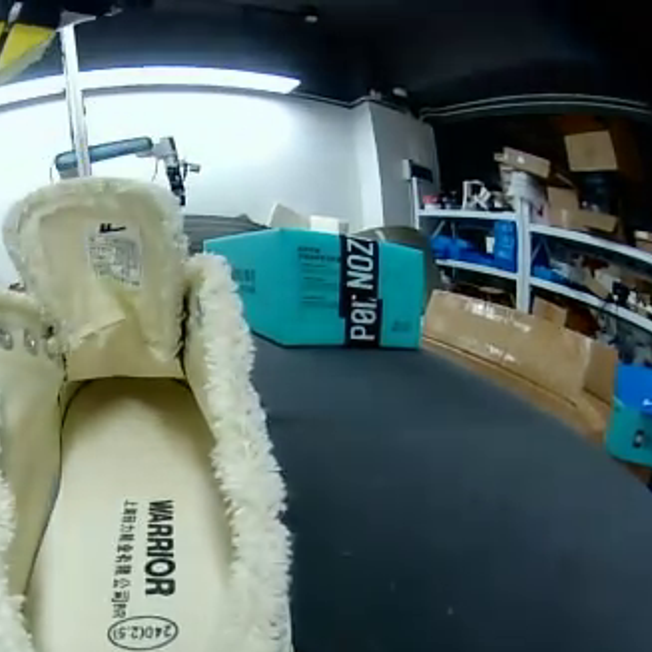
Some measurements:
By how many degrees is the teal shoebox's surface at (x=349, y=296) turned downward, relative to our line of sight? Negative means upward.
8

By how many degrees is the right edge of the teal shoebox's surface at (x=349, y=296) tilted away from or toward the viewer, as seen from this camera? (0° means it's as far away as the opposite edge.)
Away from the viewer by 34 degrees.

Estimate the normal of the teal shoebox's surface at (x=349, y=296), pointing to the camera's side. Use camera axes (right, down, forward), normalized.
(0.50, 0.18, -0.85)

